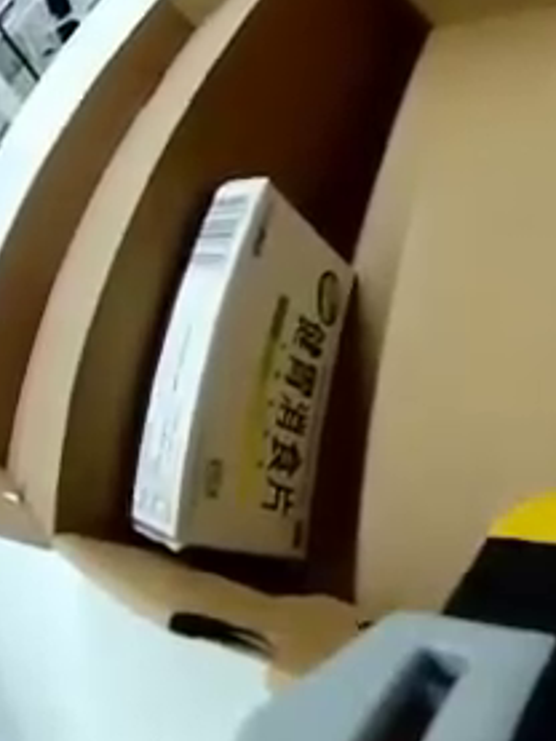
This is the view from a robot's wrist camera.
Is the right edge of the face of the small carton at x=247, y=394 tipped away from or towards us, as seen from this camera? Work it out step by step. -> Normal (right, down, forward): [0.75, 0.05, -0.66]
Result: Away
